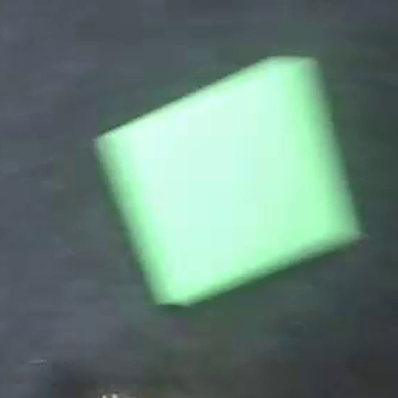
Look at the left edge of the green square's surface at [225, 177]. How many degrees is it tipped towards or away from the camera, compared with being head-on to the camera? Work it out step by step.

Normal (right, down, forward): x=0.20, y=0.02, z=-0.98
Result: 14° towards the camera.

